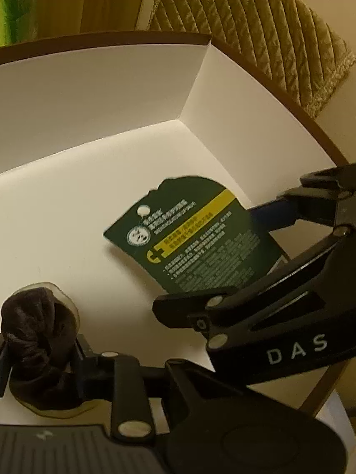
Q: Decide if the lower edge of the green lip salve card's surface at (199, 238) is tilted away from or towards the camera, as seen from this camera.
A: towards
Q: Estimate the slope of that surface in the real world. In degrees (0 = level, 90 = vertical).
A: 14°
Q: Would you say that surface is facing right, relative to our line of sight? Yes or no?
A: yes
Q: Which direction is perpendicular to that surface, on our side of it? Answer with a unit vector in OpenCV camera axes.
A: x=0.18, y=-0.57, z=-0.80
